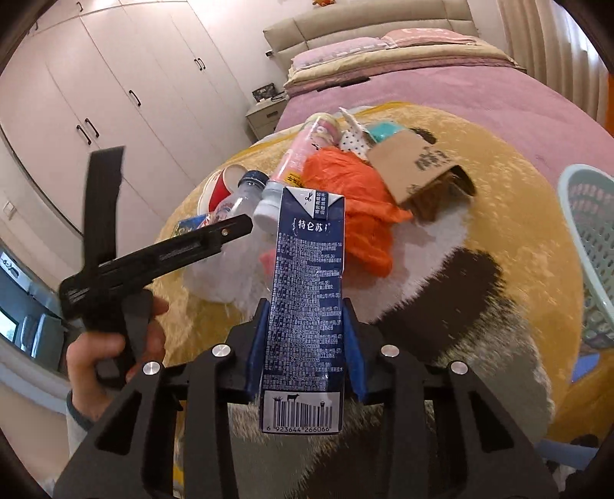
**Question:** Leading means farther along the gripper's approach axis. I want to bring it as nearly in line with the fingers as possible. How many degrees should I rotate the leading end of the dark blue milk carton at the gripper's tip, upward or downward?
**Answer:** turn it down by 51°

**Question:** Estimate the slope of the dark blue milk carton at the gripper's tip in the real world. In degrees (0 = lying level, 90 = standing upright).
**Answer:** 10°

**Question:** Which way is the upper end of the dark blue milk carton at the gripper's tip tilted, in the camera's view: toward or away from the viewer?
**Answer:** away

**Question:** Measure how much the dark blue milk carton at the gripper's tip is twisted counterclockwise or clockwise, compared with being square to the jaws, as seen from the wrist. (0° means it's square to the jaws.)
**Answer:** CW by 3°

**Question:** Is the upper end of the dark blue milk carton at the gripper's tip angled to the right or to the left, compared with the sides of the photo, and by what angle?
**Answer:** right by 3°

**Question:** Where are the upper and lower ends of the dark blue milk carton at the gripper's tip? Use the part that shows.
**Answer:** [311, 188] and [299, 435]

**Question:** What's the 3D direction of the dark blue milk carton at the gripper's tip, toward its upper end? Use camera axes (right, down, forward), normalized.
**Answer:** x=0.05, y=-0.91, z=0.41

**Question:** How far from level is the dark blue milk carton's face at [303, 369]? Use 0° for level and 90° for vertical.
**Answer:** 28°

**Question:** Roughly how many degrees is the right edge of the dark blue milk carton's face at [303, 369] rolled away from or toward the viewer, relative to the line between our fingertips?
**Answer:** away by 3°

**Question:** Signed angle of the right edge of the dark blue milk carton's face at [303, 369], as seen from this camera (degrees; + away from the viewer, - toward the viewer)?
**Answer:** 2

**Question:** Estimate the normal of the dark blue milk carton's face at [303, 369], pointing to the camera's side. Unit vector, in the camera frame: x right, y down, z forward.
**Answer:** x=0.05, y=-0.47, z=-0.88

